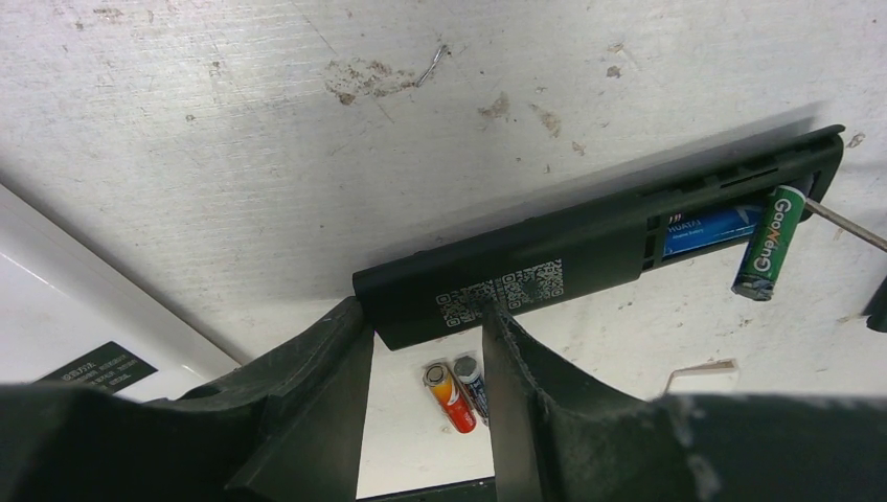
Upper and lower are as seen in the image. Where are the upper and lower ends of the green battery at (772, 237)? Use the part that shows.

(798, 173) and (748, 298)

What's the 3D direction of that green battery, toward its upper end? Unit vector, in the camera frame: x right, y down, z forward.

x=0.48, y=-0.86, z=0.19

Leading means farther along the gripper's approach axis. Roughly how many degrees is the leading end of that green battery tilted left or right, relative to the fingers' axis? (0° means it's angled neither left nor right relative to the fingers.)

Right by 31°

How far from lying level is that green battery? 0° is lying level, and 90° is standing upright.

37°

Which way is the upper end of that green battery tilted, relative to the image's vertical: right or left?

Right

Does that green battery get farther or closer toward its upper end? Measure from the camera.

Farther

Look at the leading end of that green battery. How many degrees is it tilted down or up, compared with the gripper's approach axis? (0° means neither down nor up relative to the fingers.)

Up by 27°

